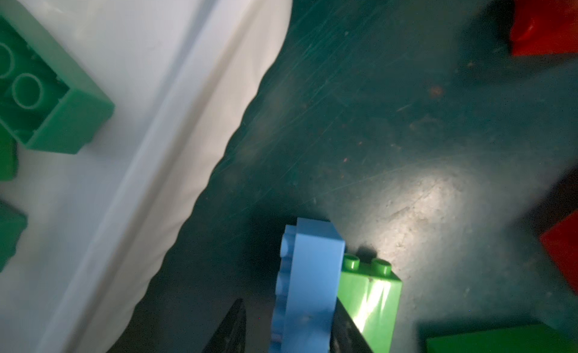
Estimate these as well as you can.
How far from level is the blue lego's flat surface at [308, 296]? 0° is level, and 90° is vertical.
3 degrees
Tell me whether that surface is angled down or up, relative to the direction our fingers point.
Up
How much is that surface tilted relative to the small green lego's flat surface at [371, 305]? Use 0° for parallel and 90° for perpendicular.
2 degrees
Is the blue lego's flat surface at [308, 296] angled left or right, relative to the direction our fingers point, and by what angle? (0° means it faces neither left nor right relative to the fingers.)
Left by 1 degree
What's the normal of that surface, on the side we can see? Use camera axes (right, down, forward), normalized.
[0.01, 0.00, -1.00]
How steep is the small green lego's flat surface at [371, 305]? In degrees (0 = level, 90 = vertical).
1 degree
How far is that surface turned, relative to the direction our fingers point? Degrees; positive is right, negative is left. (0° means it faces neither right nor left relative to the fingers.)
-2
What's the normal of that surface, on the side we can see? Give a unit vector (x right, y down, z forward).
[-0.01, 0.03, -1.00]
